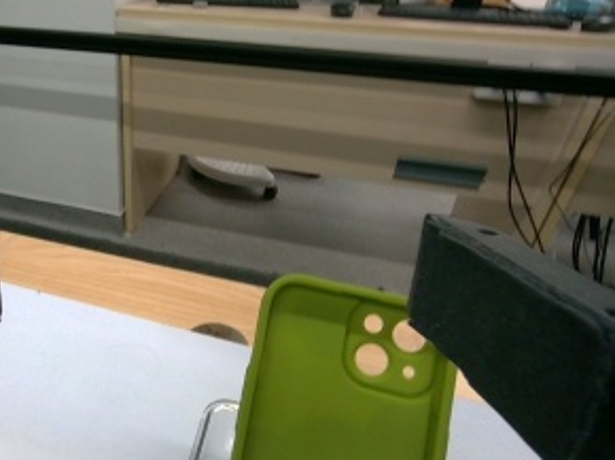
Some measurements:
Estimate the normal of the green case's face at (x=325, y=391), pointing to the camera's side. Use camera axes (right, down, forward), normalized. [0.09, -0.15, -0.98]
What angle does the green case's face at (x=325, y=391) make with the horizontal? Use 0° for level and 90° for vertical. 54 degrees
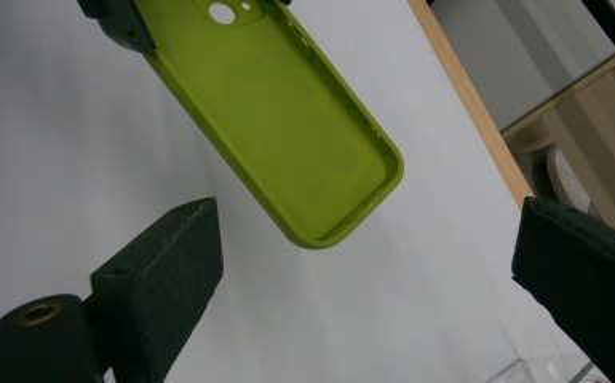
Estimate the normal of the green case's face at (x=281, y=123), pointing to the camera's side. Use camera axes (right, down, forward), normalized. [0.33, -0.27, -0.90]
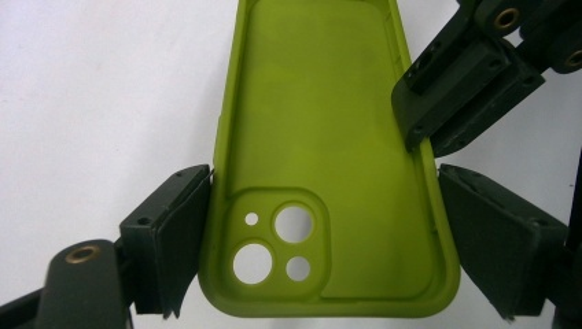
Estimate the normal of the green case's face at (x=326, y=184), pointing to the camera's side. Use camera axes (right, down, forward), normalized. [-0.03, -0.49, -0.87]
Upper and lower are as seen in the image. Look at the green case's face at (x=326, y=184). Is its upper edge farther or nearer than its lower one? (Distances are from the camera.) farther
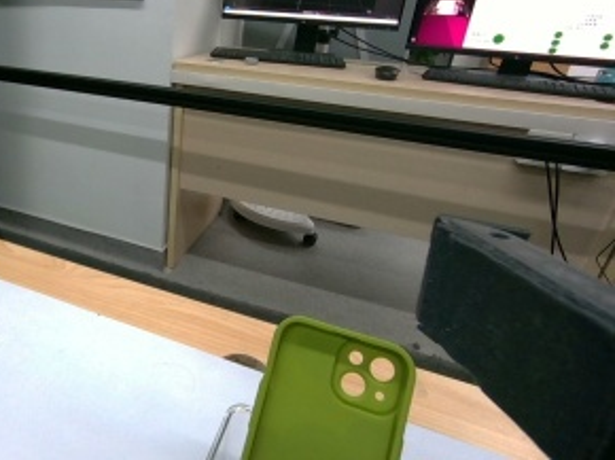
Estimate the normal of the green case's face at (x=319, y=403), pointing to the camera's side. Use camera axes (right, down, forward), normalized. [0.02, -0.24, -0.97]
